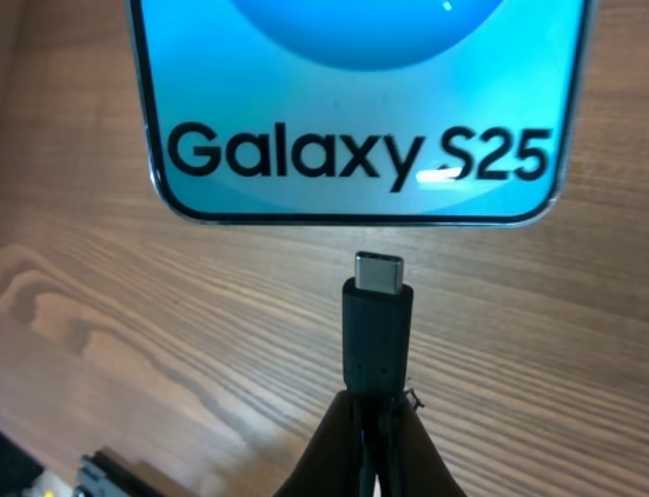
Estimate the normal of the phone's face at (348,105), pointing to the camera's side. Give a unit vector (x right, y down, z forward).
[-0.05, 0.32, -0.95]
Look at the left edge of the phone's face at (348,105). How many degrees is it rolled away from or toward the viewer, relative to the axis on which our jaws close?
Toward the viewer by 3 degrees.
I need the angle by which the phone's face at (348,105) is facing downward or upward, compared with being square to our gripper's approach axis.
Upward by 6 degrees.
